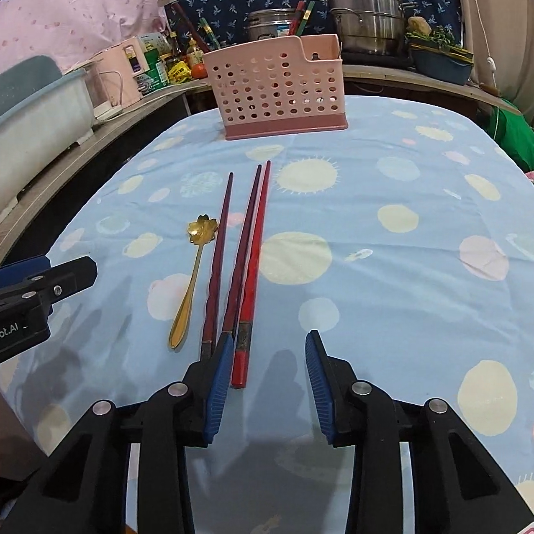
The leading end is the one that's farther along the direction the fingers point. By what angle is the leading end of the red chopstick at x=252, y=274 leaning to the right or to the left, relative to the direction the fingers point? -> right by 5°
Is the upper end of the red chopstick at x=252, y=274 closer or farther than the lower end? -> farther
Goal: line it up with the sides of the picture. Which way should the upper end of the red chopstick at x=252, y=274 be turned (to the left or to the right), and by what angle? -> turn it left by 8°
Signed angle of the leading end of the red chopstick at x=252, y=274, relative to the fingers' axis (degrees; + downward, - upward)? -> -37
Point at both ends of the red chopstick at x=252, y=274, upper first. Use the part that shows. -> x=269, y=160 and x=237, y=388
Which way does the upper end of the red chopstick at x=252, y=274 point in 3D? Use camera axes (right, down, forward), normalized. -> x=0.07, y=-0.76, z=0.65
